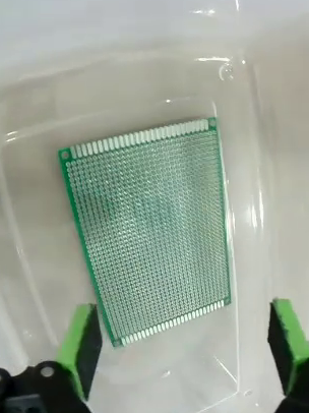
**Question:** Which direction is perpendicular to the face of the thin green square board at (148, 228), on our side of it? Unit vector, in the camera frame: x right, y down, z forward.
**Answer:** (0.34, 0.32, -0.88)

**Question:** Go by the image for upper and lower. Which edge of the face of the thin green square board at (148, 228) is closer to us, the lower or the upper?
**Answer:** Upper

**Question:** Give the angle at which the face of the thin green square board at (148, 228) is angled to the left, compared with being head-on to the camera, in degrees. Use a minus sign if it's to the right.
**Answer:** -21

